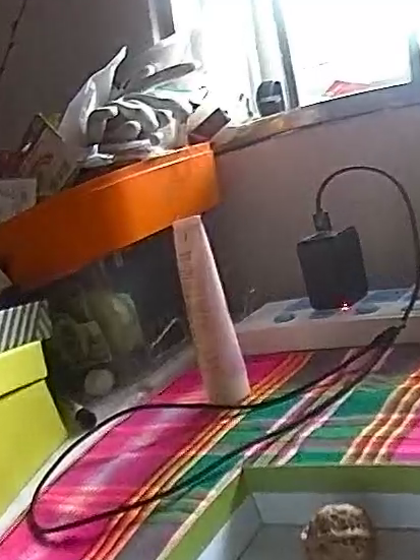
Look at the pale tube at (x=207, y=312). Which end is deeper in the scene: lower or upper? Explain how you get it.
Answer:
Ends: upper (x=187, y=217); lower (x=231, y=407)
Axis, lower to upper (right, down, forward): [-0.25, -0.96, -0.12]
Result: Lower
